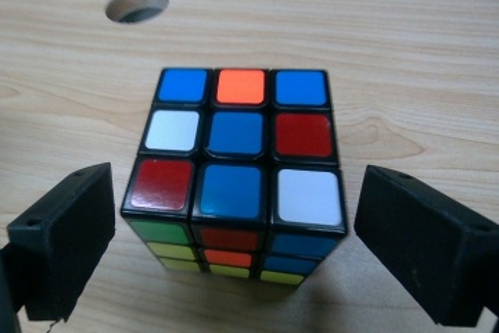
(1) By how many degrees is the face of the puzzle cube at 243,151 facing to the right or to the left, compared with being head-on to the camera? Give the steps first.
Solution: Normal (right, down, forward): x=0.02, y=-0.51, z=-0.86
Result: 0°
